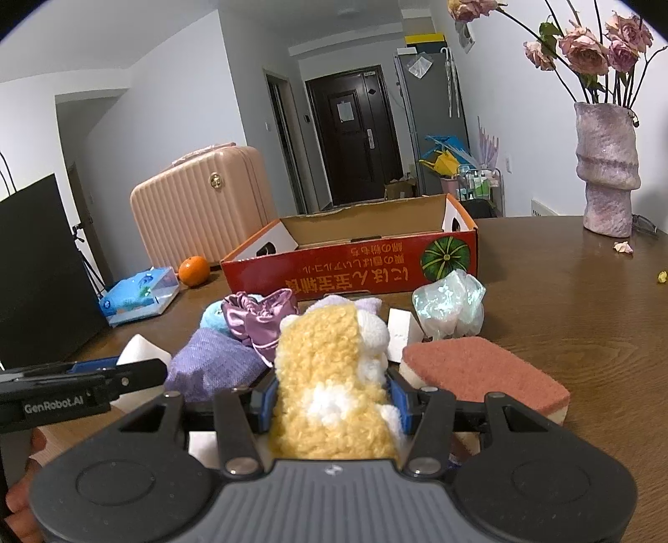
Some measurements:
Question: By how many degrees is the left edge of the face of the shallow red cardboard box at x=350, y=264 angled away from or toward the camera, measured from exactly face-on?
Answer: 9 degrees away

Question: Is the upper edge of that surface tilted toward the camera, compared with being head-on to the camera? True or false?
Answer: true

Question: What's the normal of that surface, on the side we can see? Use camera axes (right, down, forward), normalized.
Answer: x=-0.19, y=0.45, z=-0.87

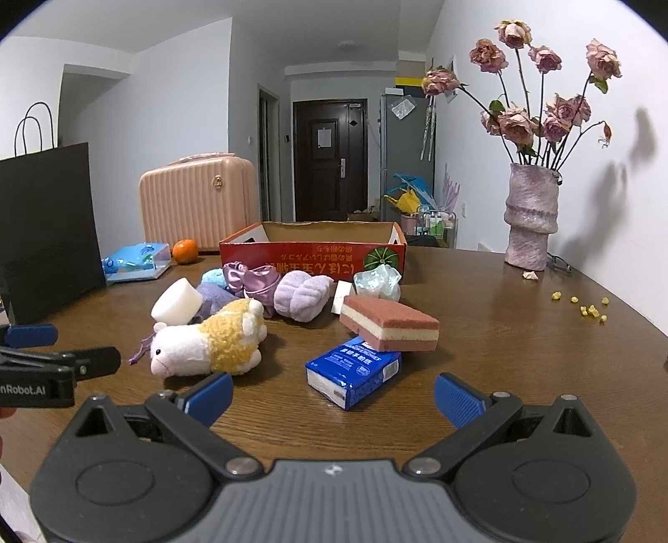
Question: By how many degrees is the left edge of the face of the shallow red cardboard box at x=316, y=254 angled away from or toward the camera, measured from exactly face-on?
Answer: 10 degrees away

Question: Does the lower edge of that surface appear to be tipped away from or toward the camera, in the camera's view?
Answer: away

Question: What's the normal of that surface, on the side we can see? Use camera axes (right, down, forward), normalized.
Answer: x=-0.11, y=0.34, z=-0.93

